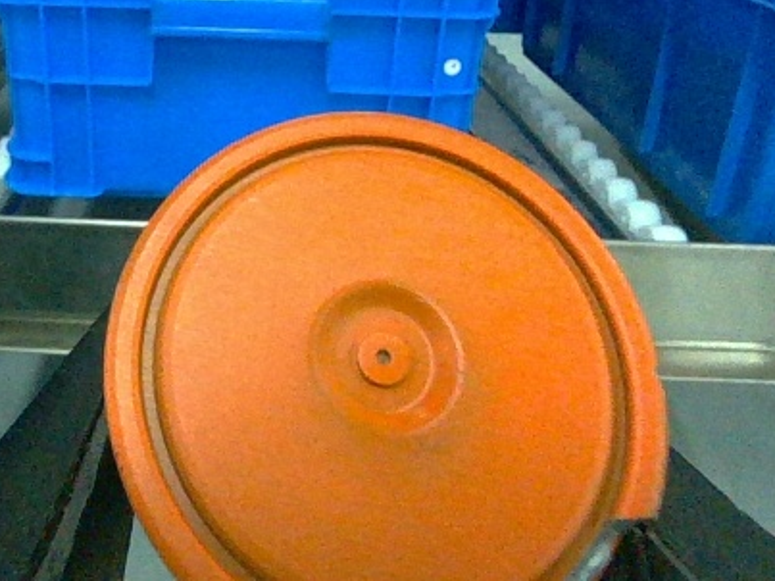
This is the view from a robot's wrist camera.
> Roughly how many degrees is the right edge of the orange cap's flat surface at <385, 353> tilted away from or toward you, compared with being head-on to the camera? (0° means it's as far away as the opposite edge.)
Away by 12°.
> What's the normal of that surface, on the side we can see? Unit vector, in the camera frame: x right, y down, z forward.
(0.22, -0.02, -0.98)
